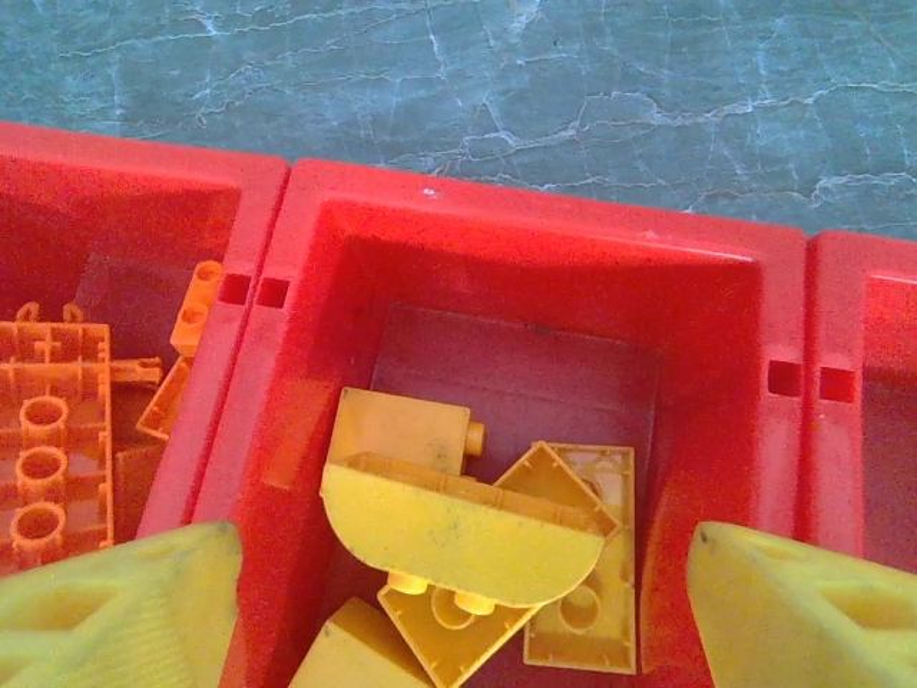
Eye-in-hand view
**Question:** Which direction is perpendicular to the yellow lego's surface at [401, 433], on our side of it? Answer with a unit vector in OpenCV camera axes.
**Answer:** x=0.01, y=-0.29, z=-0.96

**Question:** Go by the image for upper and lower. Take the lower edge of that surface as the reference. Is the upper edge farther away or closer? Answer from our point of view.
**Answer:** farther away

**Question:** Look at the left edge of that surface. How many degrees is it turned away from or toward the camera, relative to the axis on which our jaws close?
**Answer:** 1 deg toward

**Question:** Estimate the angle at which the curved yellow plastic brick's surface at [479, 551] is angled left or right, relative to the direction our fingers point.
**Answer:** 8 deg left

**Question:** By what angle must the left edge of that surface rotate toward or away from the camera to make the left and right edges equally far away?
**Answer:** turn it 6 deg toward the camera

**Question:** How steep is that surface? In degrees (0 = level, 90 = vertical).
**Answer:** 16 deg

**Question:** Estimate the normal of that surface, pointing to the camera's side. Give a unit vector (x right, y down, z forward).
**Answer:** x=-0.13, y=0.01, z=-0.99

